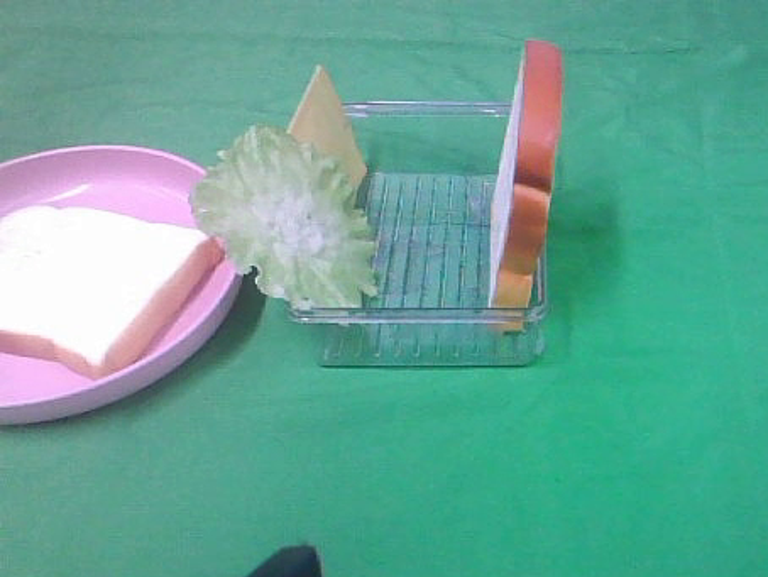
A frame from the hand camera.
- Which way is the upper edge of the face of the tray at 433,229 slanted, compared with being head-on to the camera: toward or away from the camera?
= Away
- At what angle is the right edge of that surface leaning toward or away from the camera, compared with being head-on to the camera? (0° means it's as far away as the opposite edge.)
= 7 deg toward
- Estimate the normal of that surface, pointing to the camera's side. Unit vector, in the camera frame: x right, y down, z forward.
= x=-0.12, y=-0.73, z=-0.67
